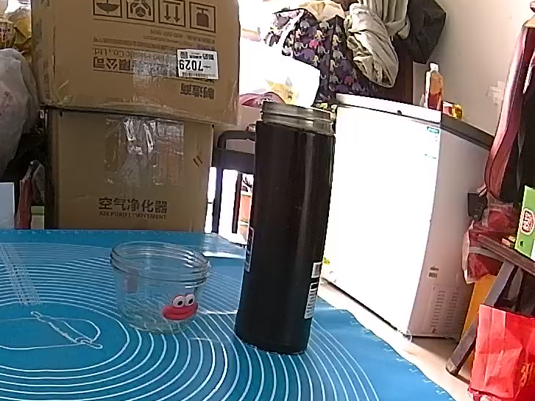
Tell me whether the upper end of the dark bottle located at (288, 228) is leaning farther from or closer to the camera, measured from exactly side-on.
Closer to the camera
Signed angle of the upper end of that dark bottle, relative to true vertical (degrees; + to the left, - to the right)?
2
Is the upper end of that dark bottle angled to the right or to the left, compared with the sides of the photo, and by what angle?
5° to the right
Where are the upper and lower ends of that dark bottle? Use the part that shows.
(294, 104) and (271, 351)
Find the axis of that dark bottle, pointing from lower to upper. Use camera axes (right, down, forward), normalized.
x=0.12, y=-0.99, z=-0.10
